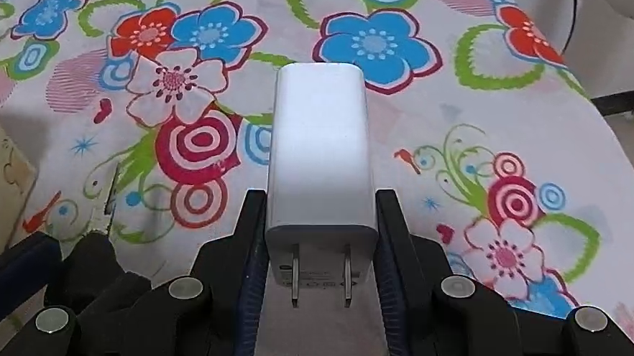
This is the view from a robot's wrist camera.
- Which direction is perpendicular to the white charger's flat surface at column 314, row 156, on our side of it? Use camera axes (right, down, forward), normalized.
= [-0.05, -0.51, -0.86]
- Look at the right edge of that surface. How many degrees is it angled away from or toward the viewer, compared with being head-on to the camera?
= toward by 4 degrees
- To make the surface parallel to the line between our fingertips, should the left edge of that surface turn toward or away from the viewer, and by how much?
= turn it toward the viewer by 3 degrees
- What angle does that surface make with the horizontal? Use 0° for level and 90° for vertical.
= 3 degrees
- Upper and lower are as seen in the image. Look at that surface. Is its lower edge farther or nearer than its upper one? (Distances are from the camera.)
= nearer
